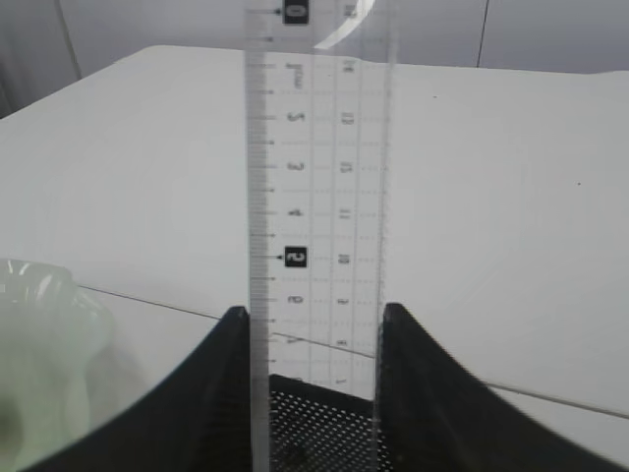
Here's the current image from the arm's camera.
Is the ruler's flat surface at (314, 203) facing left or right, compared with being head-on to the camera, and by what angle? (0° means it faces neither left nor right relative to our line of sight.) 0 degrees
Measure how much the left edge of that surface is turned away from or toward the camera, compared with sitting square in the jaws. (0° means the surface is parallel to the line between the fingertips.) 1 degree away from the camera
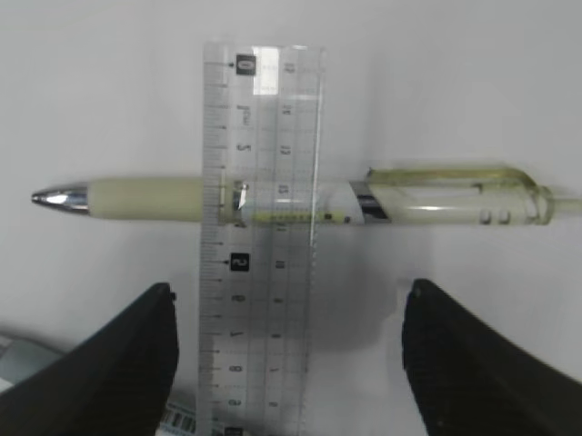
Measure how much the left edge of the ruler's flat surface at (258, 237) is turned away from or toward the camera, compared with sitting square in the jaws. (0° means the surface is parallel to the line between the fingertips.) 2 degrees toward the camera
